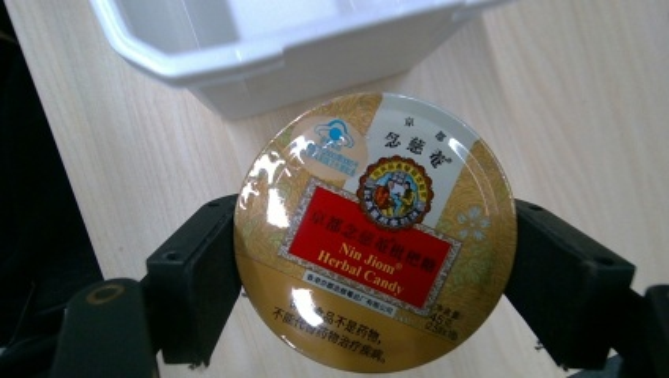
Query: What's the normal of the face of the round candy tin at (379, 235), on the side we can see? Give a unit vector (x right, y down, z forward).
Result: [-0.03, 0.08, -1.00]
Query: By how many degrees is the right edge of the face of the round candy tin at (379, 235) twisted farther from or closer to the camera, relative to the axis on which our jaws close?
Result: 2° closer to the camera
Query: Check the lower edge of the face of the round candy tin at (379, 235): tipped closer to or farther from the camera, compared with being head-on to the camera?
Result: farther from the camera
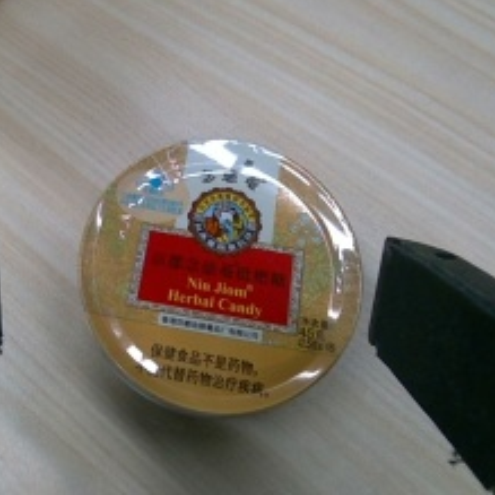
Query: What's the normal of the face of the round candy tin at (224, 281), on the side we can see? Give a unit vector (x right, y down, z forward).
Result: [0.20, -0.28, -0.94]
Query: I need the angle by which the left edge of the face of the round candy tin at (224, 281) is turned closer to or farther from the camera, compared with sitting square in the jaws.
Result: 1° farther from the camera
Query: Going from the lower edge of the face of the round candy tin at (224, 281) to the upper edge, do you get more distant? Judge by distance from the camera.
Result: yes
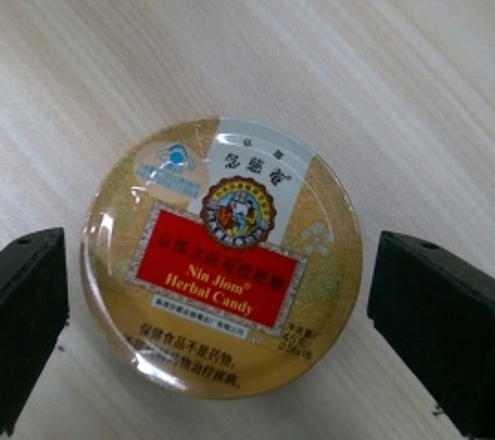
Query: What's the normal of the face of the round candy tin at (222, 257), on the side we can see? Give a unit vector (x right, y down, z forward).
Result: [0.21, -0.02, -0.98]
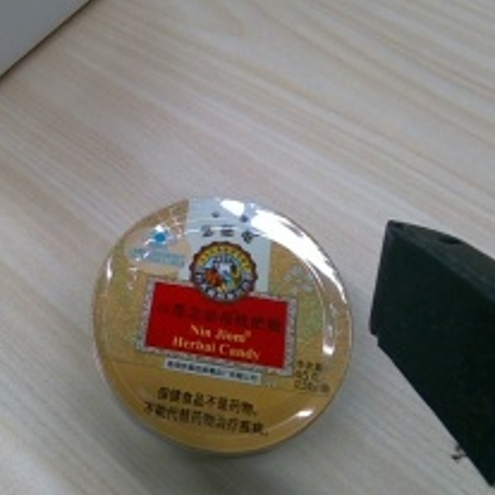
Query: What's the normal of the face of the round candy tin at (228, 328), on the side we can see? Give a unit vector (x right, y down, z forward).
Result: [0.16, -0.37, -0.92]
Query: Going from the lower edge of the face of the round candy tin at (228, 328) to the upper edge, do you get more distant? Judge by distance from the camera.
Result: yes
